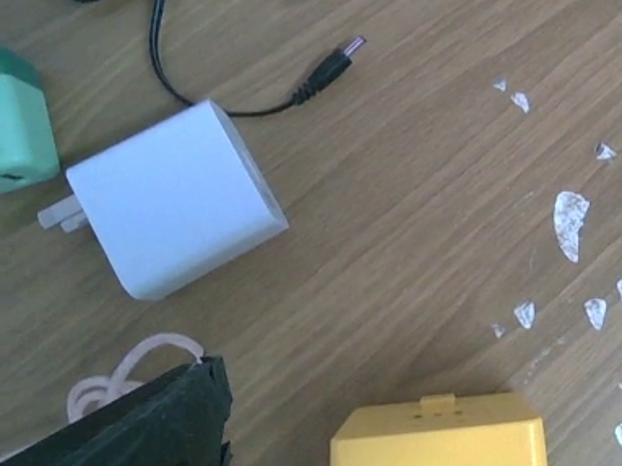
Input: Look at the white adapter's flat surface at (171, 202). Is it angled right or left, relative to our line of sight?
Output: Left.
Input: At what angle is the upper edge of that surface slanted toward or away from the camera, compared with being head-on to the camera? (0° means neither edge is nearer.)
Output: Away from the camera by 9°.
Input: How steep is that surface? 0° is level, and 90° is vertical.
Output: 1°.
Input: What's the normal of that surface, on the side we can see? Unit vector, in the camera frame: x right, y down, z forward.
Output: (-0.17, -0.10, -0.98)
